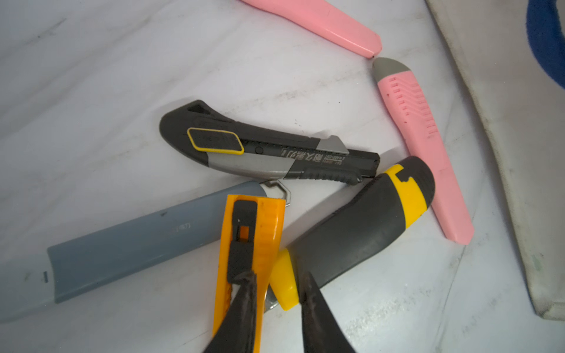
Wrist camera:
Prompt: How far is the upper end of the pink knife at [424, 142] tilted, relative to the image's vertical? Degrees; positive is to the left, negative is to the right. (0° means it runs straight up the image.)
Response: 24

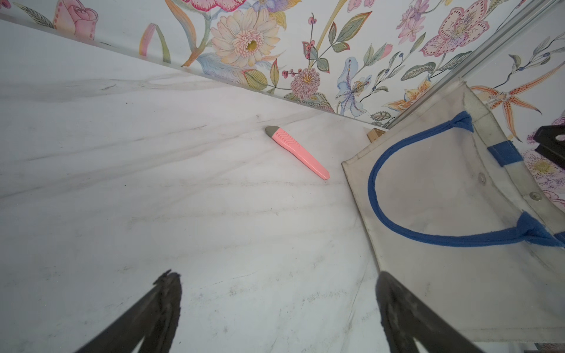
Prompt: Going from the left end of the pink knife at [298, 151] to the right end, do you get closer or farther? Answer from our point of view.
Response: farther

